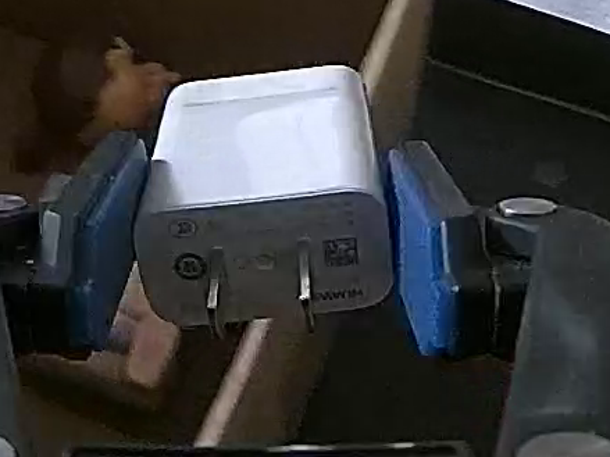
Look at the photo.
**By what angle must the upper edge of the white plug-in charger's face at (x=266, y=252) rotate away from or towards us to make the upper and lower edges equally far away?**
Turn it 27° away from us

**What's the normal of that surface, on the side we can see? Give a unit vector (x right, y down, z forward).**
[0.02, 0.44, -0.90]

